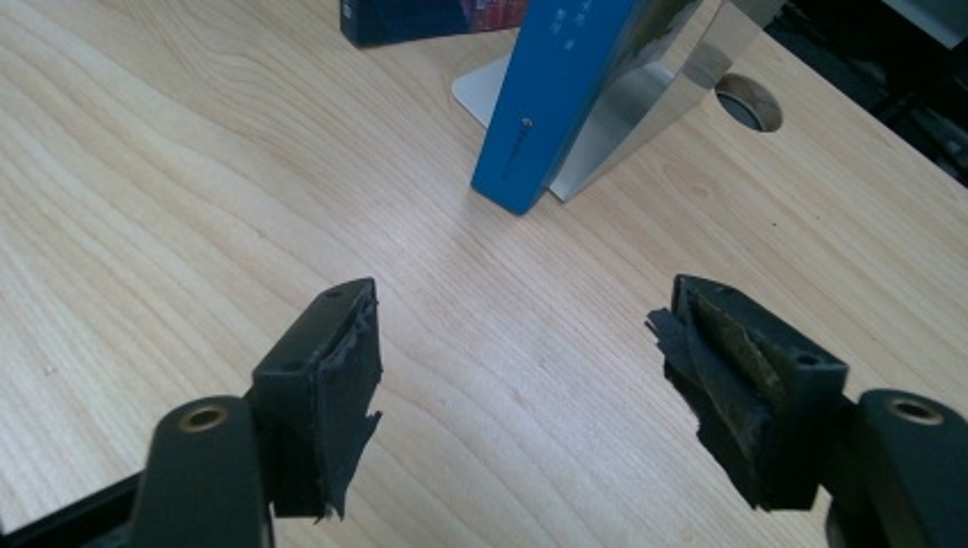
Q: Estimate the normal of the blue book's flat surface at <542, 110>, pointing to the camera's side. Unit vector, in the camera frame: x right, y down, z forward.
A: x=-0.41, y=0.74, z=-0.52
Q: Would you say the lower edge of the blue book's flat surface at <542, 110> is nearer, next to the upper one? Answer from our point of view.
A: No
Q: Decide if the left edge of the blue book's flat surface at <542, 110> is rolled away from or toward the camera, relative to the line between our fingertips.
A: Away from the camera
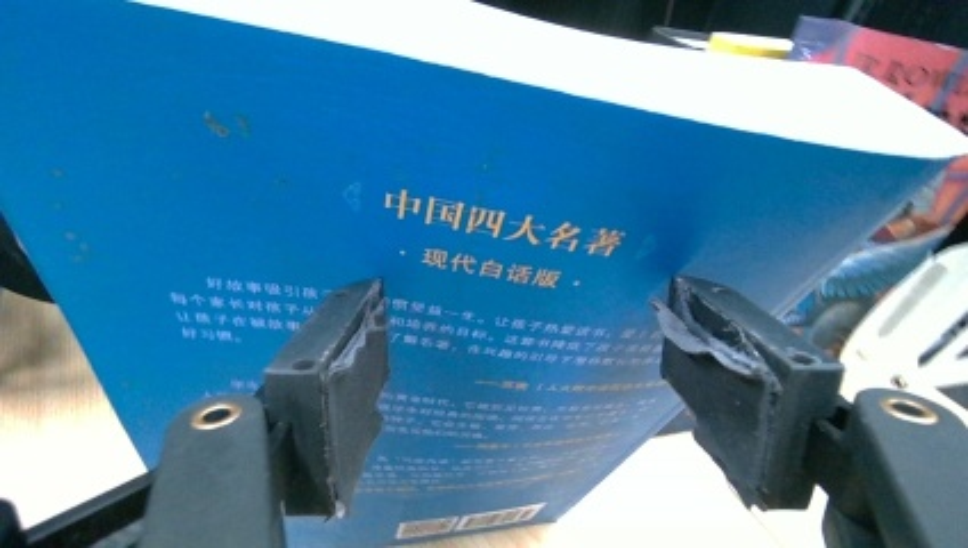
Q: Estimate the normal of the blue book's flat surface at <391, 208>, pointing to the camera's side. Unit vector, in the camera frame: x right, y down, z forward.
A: x=0.05, y=0.67, z=-0.74
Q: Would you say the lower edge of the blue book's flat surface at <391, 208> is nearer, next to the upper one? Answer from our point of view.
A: No
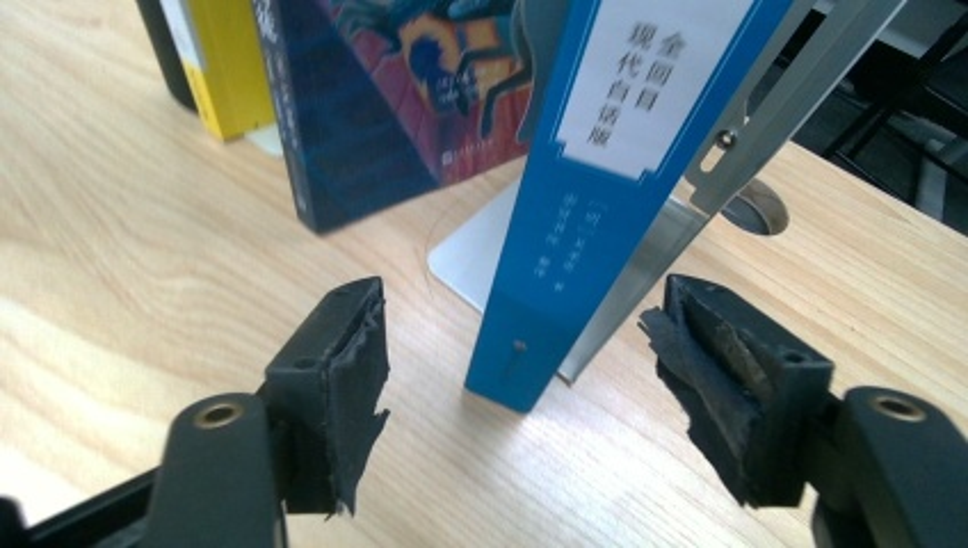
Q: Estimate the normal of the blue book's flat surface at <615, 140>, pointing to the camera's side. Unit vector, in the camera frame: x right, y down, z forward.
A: x=-0.23, y=0.73, z=-0.64
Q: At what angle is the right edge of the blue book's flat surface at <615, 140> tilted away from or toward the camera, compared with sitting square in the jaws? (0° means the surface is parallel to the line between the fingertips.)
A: Toward the camera by 14°
